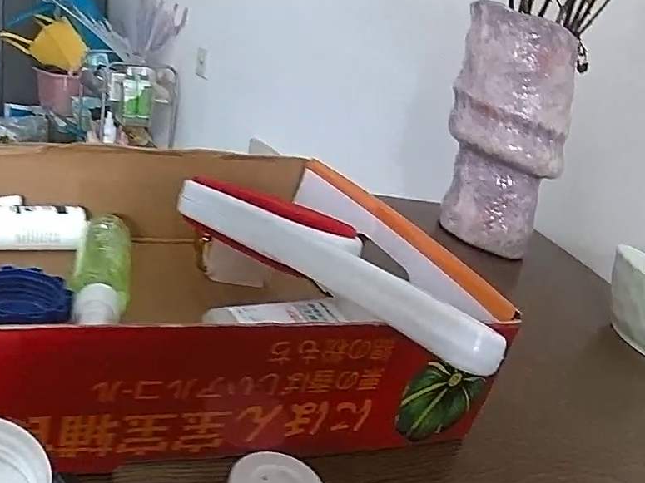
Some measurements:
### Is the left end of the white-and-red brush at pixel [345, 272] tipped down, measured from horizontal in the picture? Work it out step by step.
Ends: left [181, 190]; right [499, 366]
Result: nope

